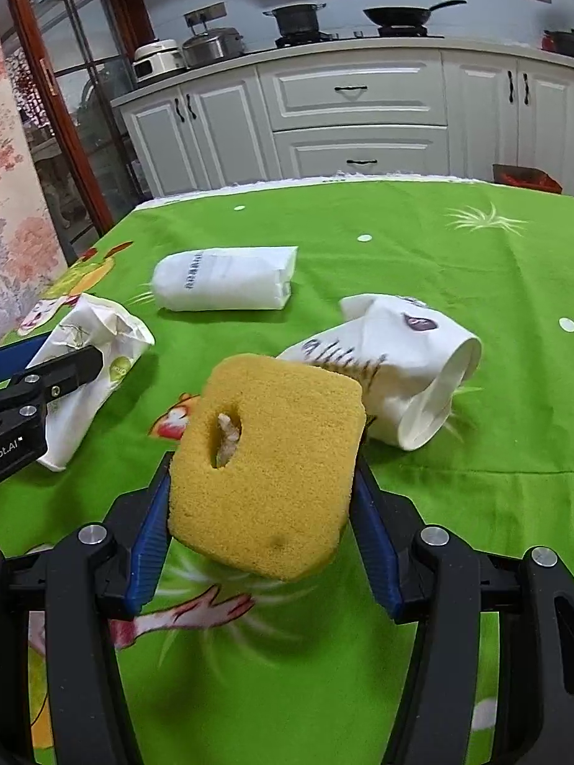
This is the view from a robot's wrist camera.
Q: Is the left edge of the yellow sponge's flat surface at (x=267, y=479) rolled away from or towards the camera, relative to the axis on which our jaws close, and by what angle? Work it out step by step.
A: Normal (right, down, forward): [-0.05, -0.54, -0.84]
Line between the fingertips: [1.00, 0.00, 0.07]
Result: Away by 6°.
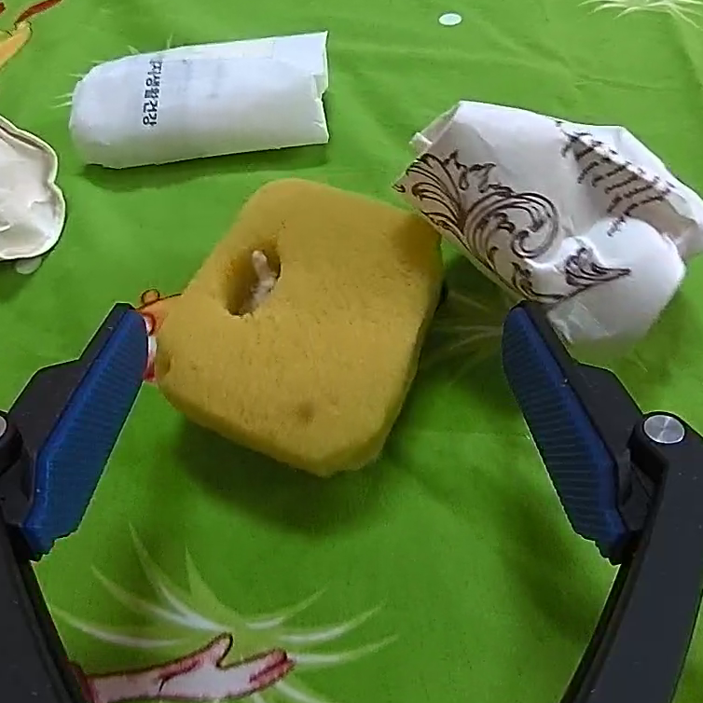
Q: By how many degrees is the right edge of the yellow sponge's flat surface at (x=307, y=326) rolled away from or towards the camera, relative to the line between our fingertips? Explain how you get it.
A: Normal (right, down, forward): [-0.01, -0.41, -0.91]
Line between the fingertips: [1.00, -0.01, 0.05]
Result: Towards by 3°.
